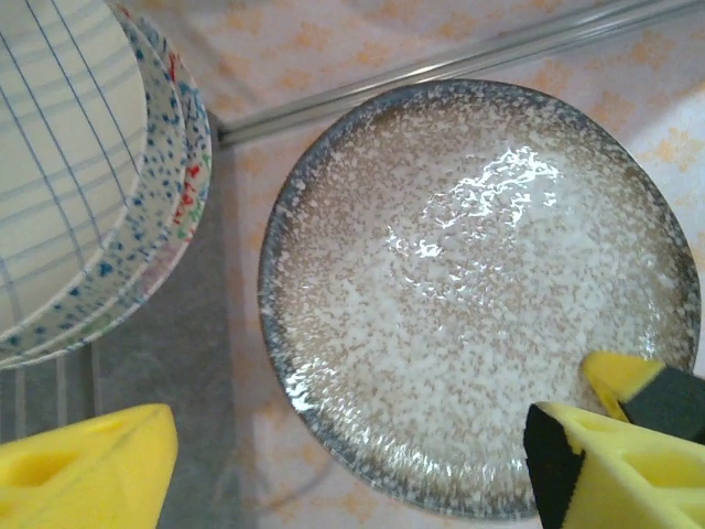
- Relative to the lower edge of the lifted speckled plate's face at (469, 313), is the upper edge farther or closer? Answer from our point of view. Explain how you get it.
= Normal (right, down, forward): [-0.02, -0.25, -0.97]
Result: farther
